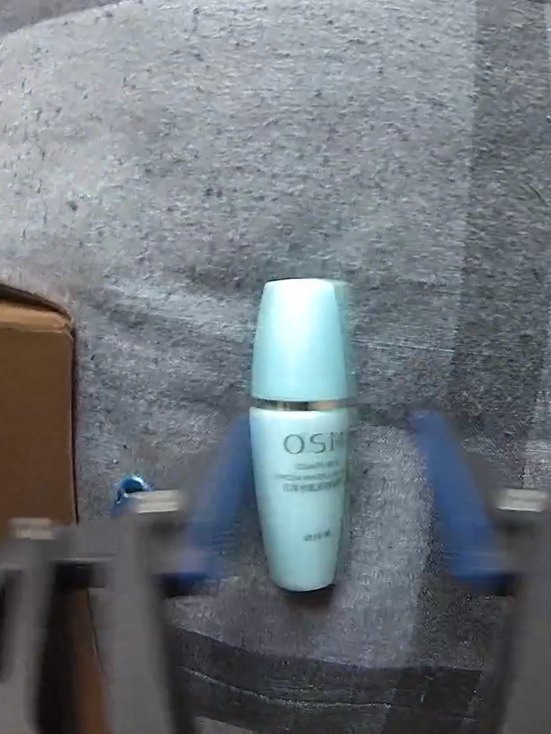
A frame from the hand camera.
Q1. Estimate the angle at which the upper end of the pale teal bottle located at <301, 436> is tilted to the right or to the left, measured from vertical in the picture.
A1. 2° left

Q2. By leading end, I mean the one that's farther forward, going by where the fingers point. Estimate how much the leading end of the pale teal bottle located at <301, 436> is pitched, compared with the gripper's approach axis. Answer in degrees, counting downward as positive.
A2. -69

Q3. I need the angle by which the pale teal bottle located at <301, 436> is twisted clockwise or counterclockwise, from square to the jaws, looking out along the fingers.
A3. 1° CCW

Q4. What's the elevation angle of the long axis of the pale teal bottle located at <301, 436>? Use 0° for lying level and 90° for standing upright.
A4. 1°

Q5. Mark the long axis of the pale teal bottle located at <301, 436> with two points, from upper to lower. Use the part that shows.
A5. <298, 279> and <308, 591>

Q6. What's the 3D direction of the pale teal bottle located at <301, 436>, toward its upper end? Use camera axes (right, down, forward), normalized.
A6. [-0.01, -1.00, -0.04]

